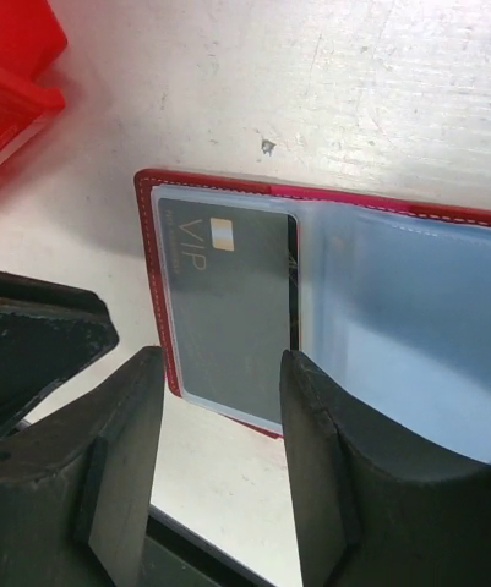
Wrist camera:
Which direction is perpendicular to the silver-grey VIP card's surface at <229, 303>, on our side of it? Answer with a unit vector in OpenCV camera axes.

(-0.58, 0.40, -0.71)

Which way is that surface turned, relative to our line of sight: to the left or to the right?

To the left

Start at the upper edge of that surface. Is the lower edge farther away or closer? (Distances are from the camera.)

Farther away

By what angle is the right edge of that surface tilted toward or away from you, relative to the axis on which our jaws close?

37 deg toward me

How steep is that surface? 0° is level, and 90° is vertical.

3 deg

